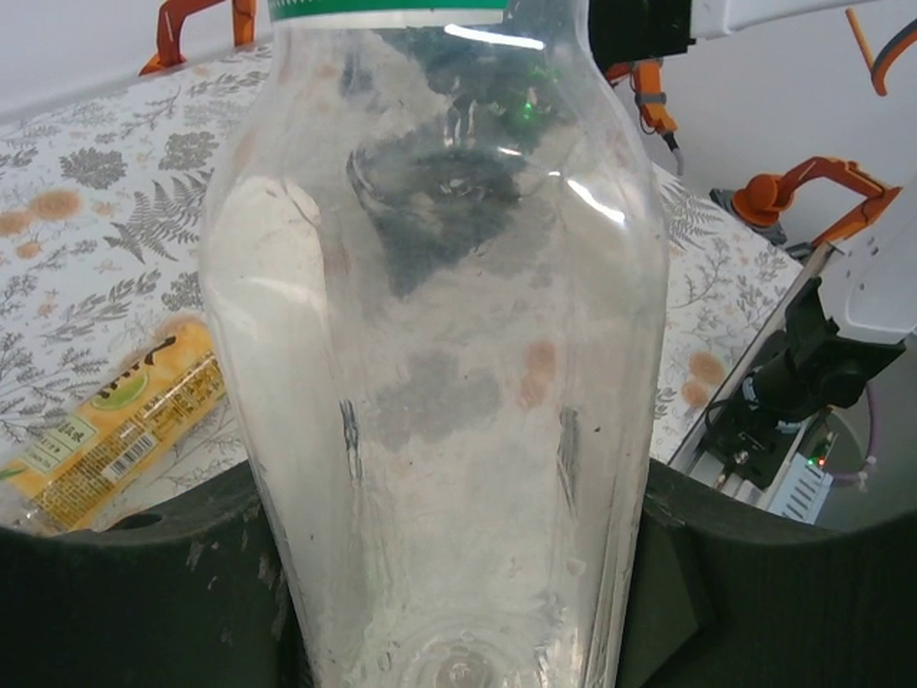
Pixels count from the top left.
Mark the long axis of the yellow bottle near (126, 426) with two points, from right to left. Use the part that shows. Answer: (219, 340) and (12, 530)
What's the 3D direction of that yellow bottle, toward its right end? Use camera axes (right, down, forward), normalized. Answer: (0.49, -0.67, 0.56)
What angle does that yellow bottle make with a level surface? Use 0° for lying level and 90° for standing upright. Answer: 0 degrees.
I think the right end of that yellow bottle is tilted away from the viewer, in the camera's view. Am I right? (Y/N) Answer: Y
